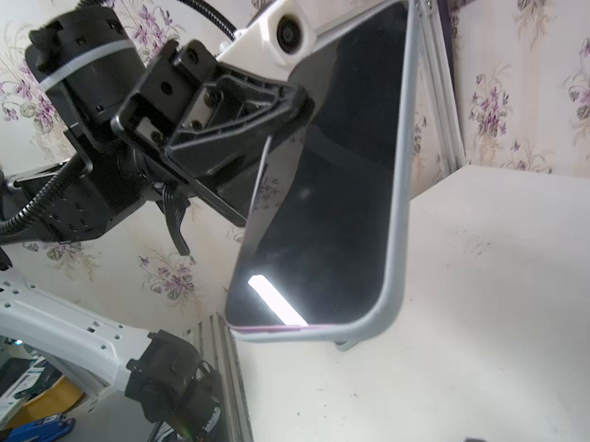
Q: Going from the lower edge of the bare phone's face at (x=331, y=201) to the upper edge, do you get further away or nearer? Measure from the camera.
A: Further away.
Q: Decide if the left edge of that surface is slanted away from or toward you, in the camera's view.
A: Away.
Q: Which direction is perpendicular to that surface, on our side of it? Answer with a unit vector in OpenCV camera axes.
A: [-0.64, -0.51, -0.58]
